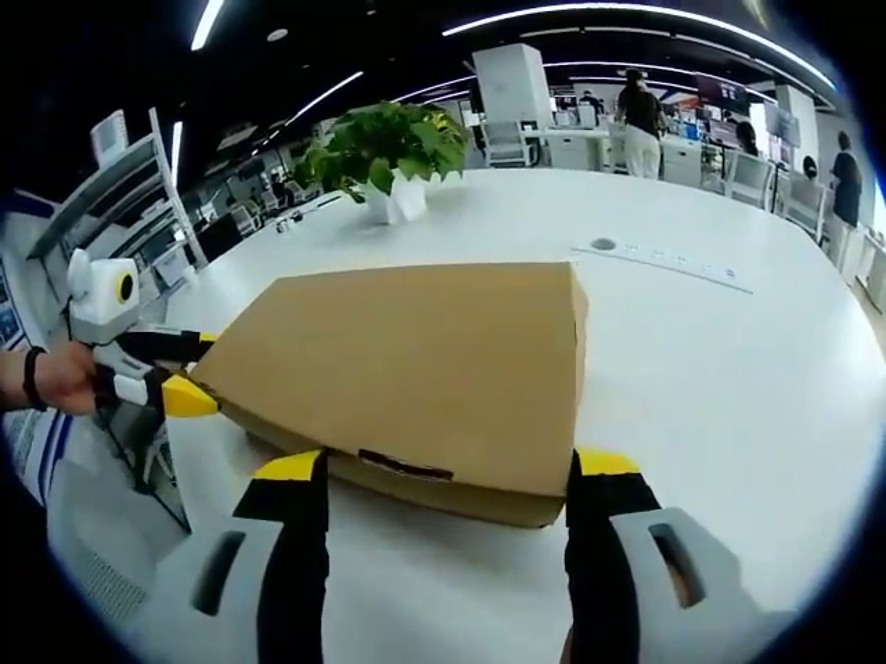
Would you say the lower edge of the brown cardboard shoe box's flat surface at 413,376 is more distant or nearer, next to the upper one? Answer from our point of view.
nearer
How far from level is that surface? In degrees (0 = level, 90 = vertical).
2 deg
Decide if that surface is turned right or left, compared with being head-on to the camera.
left
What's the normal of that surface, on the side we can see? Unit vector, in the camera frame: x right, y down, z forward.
x=-0.22, y=-0.73, z=-0.65
